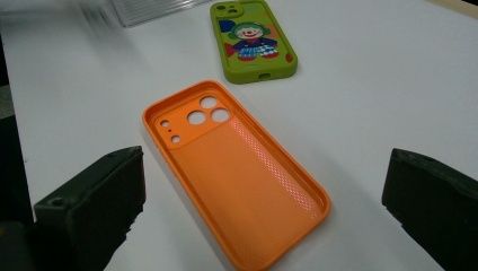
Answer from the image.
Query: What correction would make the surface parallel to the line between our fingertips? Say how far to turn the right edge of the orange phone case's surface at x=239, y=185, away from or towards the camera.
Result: Turn it away from the camera by 1 deg
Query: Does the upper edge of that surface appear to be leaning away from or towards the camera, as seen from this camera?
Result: Away
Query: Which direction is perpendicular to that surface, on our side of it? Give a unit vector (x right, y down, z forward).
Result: [-0.01, -0.61, -0.79]
